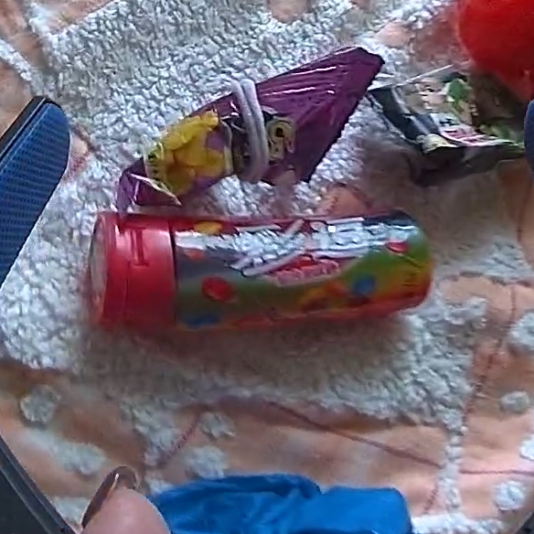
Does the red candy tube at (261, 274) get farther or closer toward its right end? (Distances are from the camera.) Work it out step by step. Ends: right (431, 258); left (90, 271)
Axis, left to right (right, down, forward): x=0.95, y=-0.04, z=0.32
Result: farther
